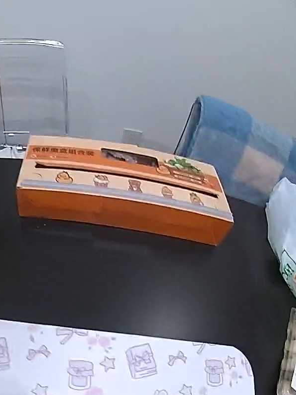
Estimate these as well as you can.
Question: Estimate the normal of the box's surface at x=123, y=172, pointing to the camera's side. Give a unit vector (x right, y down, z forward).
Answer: x=0.28, y=-0.69, z=-0.67

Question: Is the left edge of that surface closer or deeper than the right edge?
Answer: closer

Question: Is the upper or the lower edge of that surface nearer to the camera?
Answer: lower

